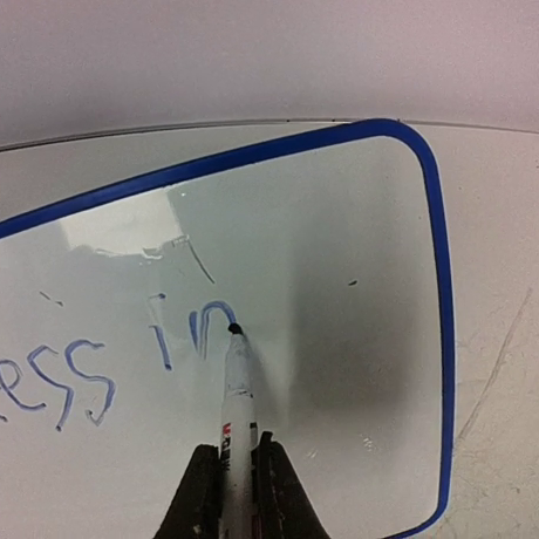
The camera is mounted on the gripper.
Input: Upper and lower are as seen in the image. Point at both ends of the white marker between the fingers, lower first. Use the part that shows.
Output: (237, 538) and (237, 324)
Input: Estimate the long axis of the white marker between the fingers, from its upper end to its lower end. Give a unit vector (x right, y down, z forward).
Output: (0.08, 0.29, -0.95)
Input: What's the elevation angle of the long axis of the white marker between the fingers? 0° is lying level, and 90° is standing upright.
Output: 33 deg
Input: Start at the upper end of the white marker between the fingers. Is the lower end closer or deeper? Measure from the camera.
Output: closer
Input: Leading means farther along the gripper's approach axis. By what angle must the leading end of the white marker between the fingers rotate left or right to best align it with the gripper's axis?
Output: 0 deg
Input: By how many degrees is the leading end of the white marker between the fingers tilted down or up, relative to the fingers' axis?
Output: 11 deg down
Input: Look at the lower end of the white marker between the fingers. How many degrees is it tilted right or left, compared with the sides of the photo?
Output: 0 deg
